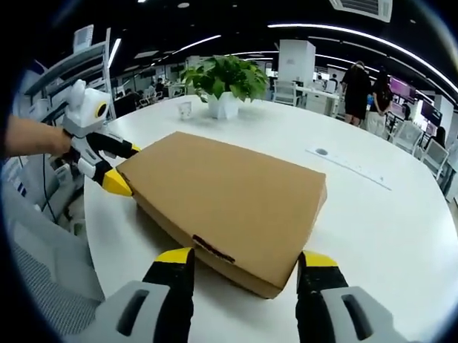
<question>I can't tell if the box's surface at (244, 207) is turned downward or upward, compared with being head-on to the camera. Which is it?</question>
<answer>Upward.</answer>
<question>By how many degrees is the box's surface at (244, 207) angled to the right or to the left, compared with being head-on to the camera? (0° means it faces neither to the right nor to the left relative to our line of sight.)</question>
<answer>To the left by 1°.</answer>
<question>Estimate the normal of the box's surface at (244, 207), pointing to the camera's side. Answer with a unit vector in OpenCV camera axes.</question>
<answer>(-0.07, -0.80, -0.59)</answer>
